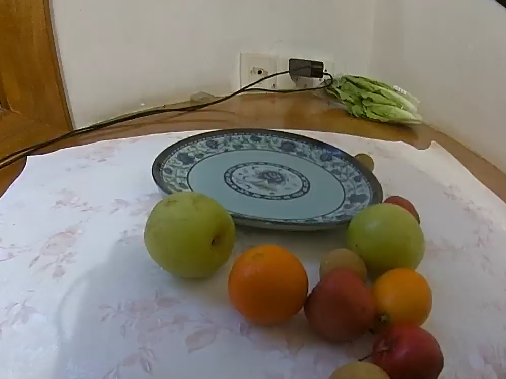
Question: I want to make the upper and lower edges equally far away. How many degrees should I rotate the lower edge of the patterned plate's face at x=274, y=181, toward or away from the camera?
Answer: Turn it away from the camera by 63°.

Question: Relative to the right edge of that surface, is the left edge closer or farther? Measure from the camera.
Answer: Closer.

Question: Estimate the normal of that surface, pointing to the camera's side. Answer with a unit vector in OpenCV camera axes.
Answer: x=0.07, y=-0.87, z=-0.49

